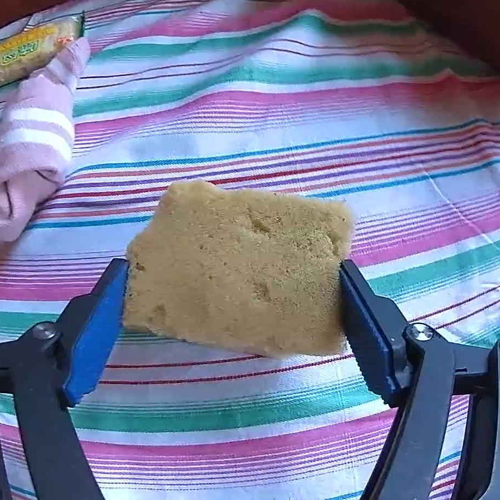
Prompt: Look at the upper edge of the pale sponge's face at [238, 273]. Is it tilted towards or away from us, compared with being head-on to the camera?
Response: Away

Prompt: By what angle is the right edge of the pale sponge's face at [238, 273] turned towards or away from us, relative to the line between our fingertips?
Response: 3 degrees towards

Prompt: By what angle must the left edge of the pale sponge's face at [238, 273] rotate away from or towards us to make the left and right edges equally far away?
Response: Turn it 2 degrees towards us

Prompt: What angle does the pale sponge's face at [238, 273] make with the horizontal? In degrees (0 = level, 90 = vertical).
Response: 2 degrees

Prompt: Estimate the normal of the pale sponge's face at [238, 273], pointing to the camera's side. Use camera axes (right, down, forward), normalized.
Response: (0.00, -0.25, -0.97)

